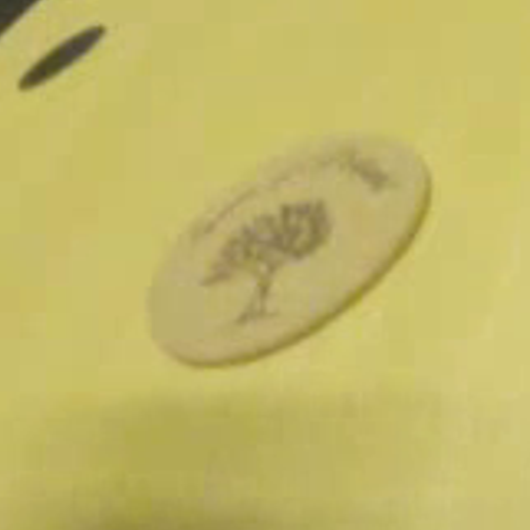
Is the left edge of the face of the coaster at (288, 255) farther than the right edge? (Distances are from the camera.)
Yes.

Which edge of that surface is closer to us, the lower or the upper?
Lower.

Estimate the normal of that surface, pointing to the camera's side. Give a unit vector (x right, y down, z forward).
x=-0.54, y=-0.67, z=-0.52

